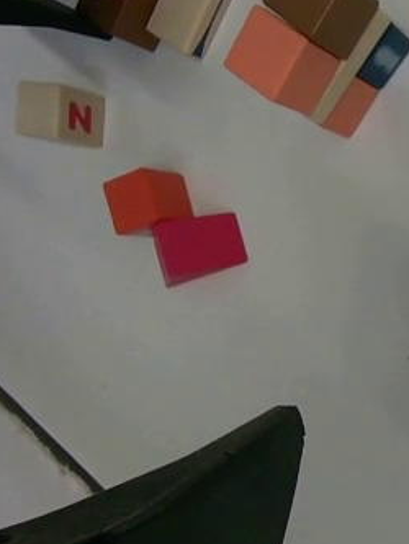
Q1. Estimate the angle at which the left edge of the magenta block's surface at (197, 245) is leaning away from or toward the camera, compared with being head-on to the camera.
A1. Toward the camera by 5°

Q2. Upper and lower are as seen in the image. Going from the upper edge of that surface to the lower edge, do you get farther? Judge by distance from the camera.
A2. No

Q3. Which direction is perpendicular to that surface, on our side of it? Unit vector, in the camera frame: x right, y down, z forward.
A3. x=0.09, y=-0.18, z=-0.98

